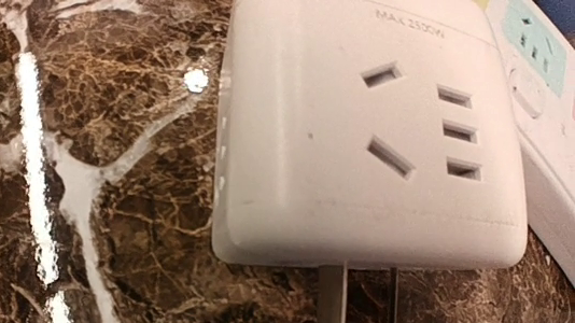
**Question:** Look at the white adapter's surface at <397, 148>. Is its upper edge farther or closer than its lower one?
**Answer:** Farther

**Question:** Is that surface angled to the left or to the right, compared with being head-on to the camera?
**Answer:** Right

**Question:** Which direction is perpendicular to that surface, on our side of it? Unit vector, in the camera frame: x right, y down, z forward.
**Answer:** [0.24, -0.27, -0.93]

